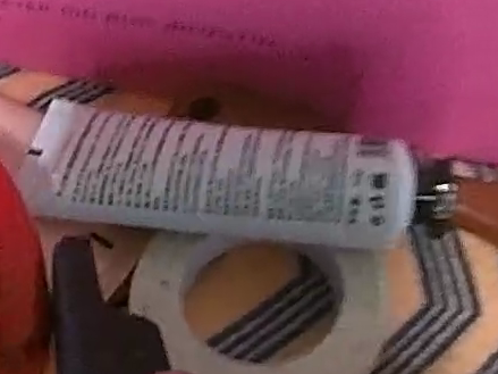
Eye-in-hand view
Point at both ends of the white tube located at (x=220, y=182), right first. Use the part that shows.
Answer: (x=415, y=203) and (x=24, y=156)
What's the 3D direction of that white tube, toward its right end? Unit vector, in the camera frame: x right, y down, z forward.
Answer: [0.97, 0.12, -0.22]
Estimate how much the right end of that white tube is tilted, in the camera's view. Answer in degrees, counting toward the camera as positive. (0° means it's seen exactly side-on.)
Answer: 16
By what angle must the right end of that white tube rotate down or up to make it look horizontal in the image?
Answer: turn it 7 deg up
